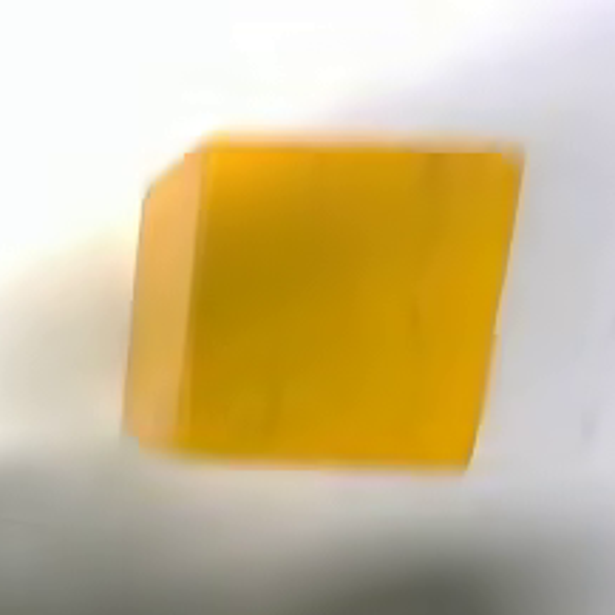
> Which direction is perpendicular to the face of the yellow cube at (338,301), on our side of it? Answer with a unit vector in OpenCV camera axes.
(0.29, -0.04, -0.96)
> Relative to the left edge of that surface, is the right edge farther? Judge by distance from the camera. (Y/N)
Y
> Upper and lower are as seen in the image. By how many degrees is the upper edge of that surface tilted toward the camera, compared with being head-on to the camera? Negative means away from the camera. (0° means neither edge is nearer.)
-3
